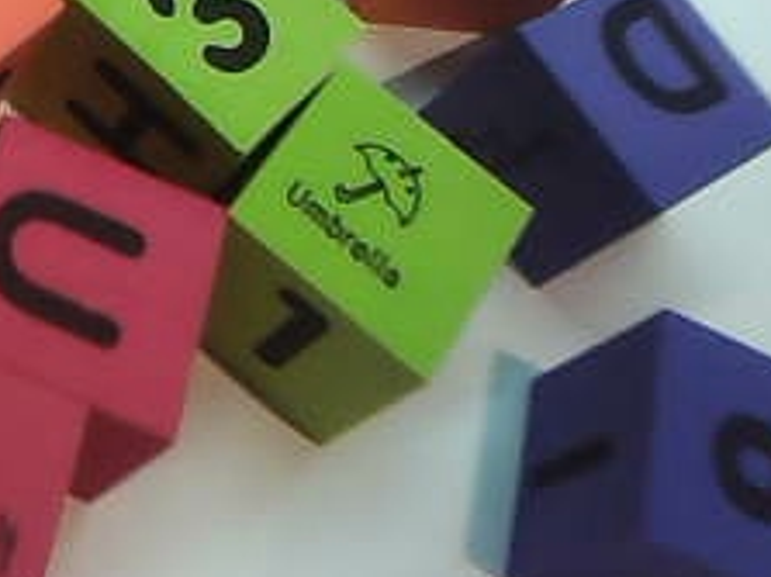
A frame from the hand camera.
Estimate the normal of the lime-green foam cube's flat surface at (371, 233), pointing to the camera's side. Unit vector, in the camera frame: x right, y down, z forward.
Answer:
x=0.47, y=-0.36, z=-0.81
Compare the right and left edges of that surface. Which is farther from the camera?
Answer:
Right
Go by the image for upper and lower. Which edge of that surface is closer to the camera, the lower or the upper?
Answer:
Lower
